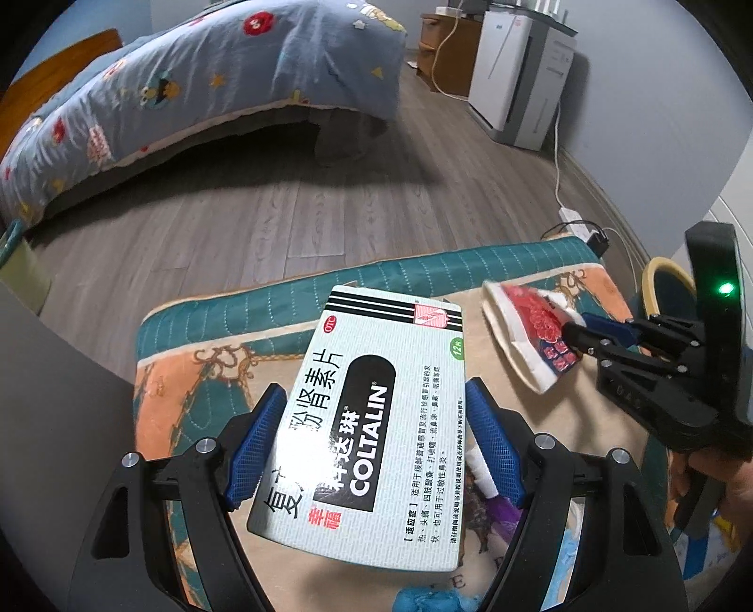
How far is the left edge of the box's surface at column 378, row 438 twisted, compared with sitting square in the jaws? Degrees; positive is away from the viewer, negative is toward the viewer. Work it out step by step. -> Normal (right, down, forward): [0.07, -0.75, -0.65]
Line between the fingertips: [1.00, 0.01, 0.01]
Result: -3
